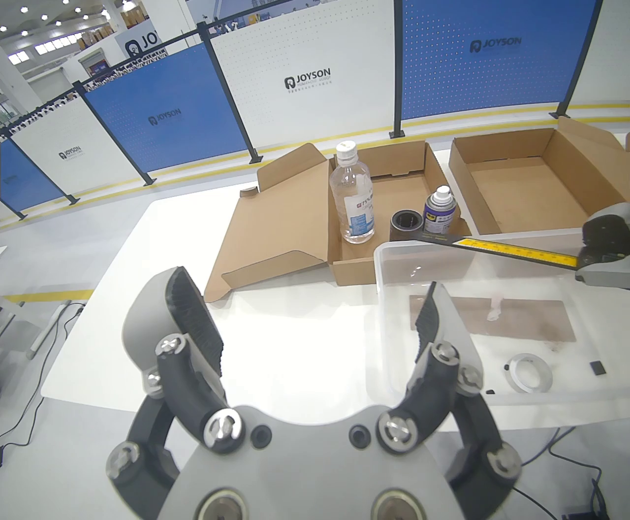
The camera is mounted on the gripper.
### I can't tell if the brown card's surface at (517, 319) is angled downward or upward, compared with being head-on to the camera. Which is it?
up

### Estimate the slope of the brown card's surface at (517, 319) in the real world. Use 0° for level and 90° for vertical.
0 degrees

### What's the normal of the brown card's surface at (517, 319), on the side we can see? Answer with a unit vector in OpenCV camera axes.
(-0.20, -0.61, -0.77)

